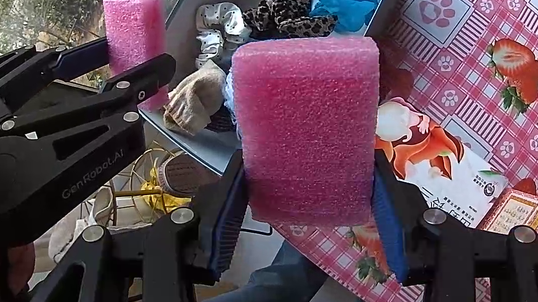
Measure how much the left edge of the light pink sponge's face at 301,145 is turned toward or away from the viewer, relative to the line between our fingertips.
away from the viewer by 3 degrees
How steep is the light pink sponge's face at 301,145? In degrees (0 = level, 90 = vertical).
25 degrees
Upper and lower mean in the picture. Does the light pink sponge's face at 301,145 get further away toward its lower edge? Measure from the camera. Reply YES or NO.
YES
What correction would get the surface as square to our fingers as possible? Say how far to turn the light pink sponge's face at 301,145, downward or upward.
turn it downward by 2 degrees
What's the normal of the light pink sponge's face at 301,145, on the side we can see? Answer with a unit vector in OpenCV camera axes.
(-0.18, 0.44, -0.88)
